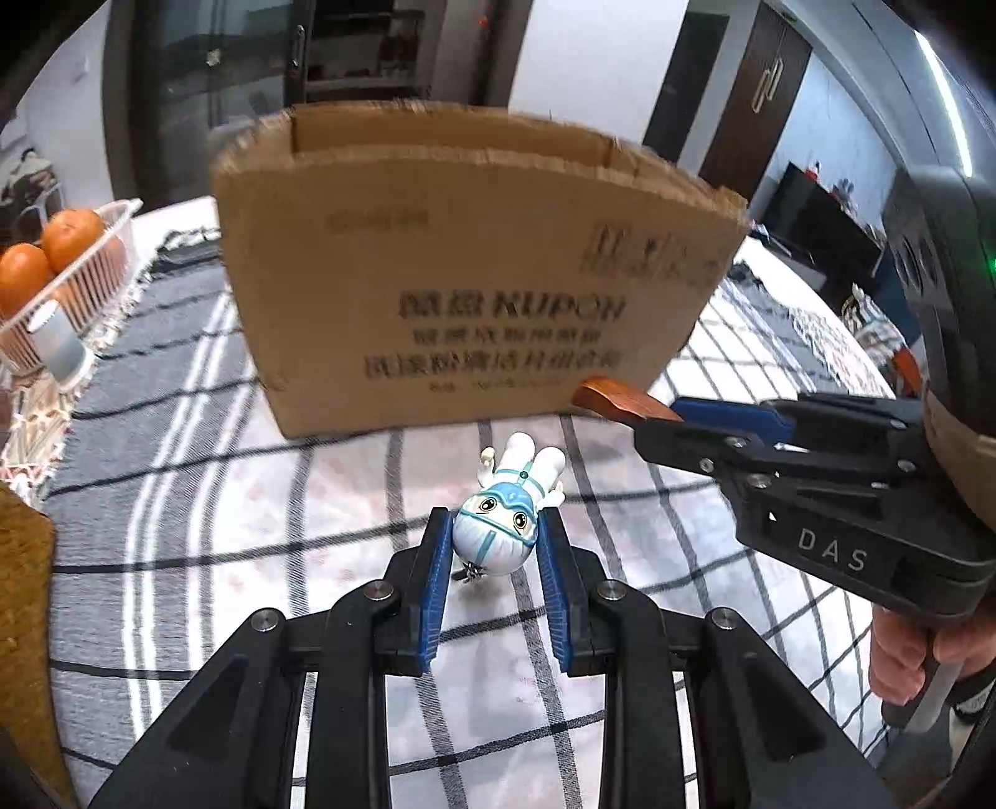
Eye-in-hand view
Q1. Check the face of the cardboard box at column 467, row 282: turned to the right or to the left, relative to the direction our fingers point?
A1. right

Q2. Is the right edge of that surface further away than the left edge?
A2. yes

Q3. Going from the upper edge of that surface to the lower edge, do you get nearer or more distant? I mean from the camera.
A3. more distant

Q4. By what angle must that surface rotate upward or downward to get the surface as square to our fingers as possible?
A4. turn it 41° up

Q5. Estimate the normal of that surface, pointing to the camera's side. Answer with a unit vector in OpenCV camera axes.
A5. x=0.24, y=0.78, z=-0.58

